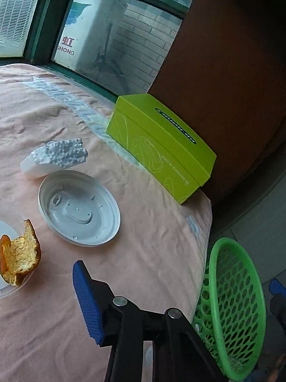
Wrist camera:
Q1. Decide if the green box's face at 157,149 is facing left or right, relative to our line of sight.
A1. Left.

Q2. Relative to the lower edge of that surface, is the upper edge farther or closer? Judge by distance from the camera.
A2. Closer.

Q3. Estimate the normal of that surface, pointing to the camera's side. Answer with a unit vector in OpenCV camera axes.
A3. x=-0.46, y=0.40, z=-0.79

